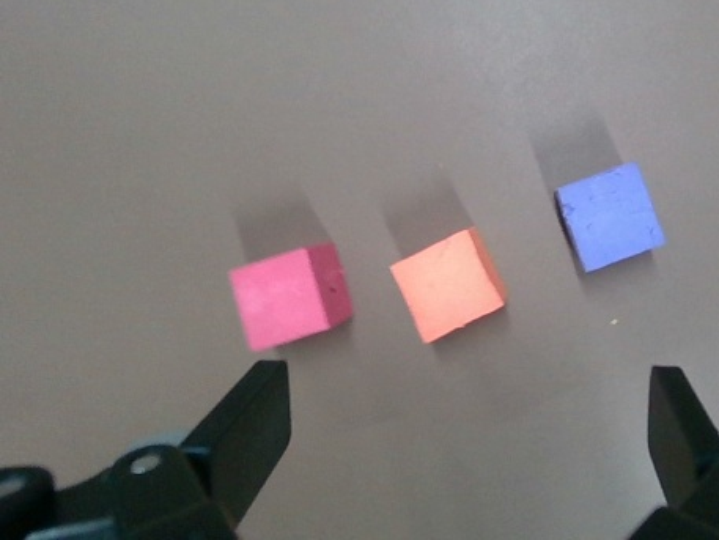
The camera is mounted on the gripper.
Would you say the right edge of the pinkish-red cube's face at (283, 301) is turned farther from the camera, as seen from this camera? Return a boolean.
False

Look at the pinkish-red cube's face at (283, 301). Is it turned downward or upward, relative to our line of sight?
Down.

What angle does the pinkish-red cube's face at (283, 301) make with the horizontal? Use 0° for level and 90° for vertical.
1°.

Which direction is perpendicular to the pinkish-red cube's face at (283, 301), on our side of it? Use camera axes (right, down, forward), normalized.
[-0.25, 0.12, -0.96]

